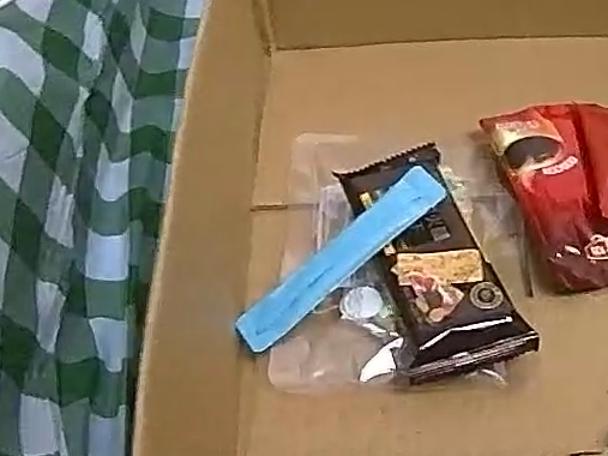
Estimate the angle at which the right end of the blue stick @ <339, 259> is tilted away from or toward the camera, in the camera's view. away by 6°
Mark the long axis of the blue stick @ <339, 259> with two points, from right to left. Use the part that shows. <436, 174> and <243, 345>
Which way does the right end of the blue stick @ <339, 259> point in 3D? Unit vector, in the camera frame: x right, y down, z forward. x=0.75, y=-0.66, z=0.09
